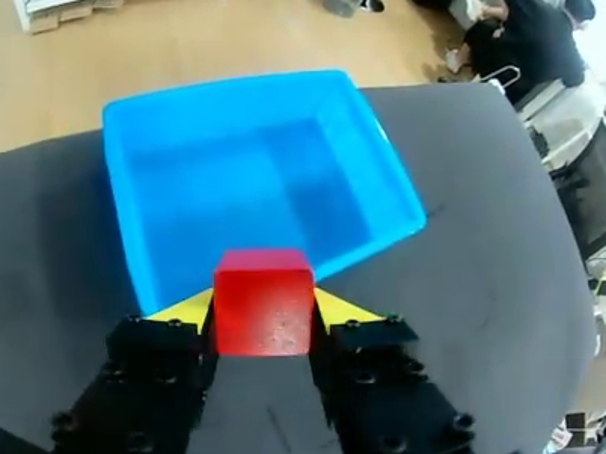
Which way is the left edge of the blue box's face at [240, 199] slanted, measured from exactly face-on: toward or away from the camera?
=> Toward the camera
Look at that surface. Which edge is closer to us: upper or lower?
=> The lower edge
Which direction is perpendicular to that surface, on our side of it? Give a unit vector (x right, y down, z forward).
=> (0.36, -0.28, -0.89)
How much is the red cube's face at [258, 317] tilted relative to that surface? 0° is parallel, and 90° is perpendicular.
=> 21 degrees
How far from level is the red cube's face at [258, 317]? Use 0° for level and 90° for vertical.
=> 22 degrees
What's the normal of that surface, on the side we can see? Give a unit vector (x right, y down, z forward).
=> (0.15, 0.01, -0.99)
